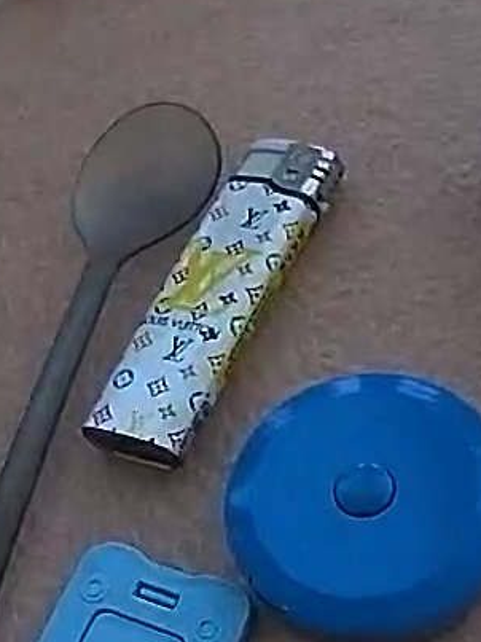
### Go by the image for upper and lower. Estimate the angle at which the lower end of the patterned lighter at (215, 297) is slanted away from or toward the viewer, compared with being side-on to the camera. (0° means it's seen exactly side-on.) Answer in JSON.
{"direction": "toward", "degrees": 30}

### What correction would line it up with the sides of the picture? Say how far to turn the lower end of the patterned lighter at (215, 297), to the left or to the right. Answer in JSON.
{"turn": "right", "degrees": 29}

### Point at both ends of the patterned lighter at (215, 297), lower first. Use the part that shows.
(128, 460) and (308, 137)

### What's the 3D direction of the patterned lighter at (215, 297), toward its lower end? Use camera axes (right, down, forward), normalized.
x=-0.40, y=0.79, z=-0.47

